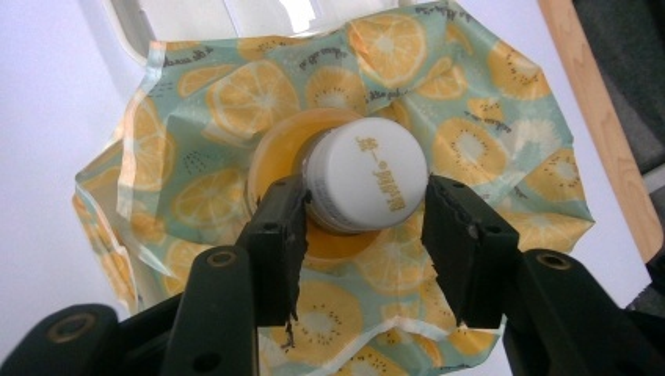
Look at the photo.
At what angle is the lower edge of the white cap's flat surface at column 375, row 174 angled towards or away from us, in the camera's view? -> Towards by 8°
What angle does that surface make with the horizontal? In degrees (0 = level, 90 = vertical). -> 3°
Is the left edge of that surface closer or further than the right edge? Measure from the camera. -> Closer
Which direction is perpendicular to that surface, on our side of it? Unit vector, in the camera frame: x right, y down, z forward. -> [0.23, -0.09, -0.97]
